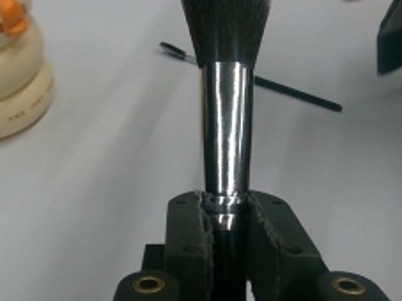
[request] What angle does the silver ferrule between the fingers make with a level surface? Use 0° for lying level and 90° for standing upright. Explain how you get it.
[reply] Ends: lower 230,227; upper 225,62
Axis, upper to lower (right, down, forward): x=0.03, y=0.99, z=-0.12
Up: x=0.08, y=-0.66, z=-0.75
Result: 34 degrees.
